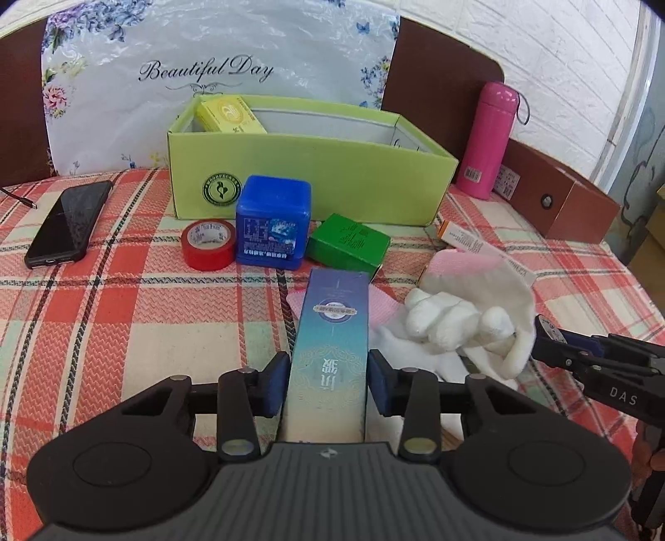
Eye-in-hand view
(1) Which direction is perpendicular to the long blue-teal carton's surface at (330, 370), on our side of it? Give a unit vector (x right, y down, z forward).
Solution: (0.05, -0.76, -0.65)
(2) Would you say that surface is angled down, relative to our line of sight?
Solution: no
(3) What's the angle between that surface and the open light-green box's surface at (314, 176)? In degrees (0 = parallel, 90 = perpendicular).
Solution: 84 deg
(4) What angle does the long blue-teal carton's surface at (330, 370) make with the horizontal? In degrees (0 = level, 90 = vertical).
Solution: 9 deg
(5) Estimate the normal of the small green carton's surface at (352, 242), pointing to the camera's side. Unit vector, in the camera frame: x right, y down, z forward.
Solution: (0.24, -0.76, -0.61)
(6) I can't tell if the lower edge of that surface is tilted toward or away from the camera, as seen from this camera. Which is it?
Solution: toward the camera
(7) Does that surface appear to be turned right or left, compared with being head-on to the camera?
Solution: right
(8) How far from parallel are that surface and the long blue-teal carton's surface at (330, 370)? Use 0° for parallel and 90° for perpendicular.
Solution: 12 deg
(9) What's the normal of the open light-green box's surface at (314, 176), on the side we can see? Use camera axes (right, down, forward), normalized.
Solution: (0.21, 0.72, -0.67)
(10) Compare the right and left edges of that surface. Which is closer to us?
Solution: the left edge
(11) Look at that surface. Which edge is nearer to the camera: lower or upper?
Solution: the upper edge
